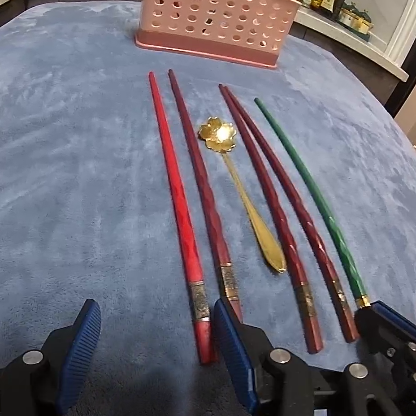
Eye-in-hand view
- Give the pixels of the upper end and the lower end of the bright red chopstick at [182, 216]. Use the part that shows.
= [150, 72] and [209, 362]
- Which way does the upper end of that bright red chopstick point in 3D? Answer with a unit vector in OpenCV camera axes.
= [-0.22, -0.82, 0.53]
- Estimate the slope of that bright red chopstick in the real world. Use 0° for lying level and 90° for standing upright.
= 0 degrees
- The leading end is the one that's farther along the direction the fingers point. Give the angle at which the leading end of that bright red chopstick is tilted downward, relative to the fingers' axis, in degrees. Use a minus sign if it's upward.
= -45
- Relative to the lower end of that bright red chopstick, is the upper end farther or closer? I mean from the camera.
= Farther
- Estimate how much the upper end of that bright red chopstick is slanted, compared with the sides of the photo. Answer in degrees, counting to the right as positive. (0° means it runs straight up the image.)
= -11
